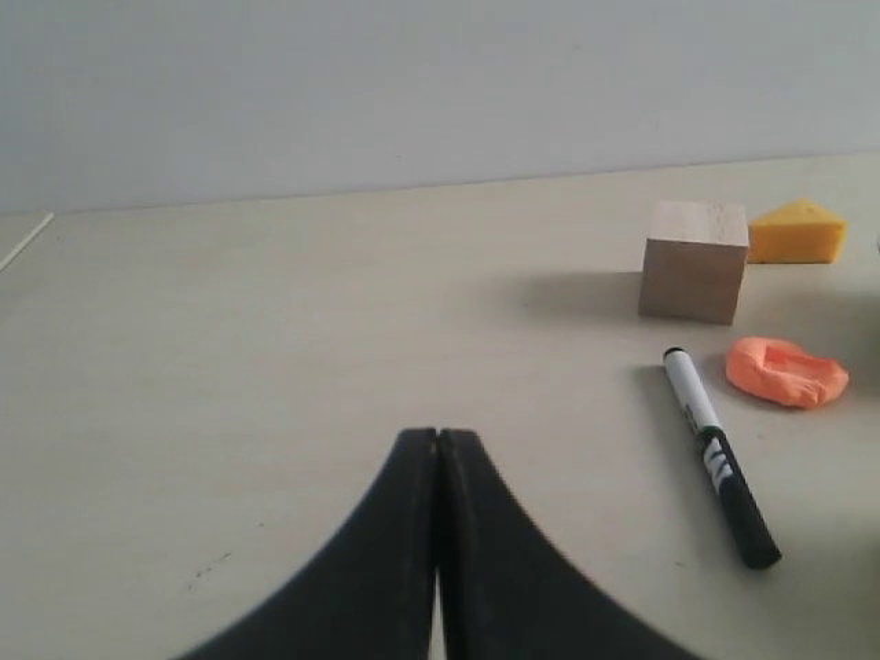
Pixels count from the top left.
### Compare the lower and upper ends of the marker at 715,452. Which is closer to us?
The lower end

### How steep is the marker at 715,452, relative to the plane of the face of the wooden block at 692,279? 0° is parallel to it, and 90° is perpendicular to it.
74°

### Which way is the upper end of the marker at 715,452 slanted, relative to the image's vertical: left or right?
Left

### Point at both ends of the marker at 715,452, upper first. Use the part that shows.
671,348 and 765,568

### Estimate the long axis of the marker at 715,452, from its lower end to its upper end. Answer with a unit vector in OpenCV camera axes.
(0.03, -0.58, 0.81)

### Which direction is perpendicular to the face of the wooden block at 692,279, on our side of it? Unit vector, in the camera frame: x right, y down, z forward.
(-0.30, 0.58, -0.76)

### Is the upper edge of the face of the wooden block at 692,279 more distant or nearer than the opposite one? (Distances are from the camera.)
Nearer

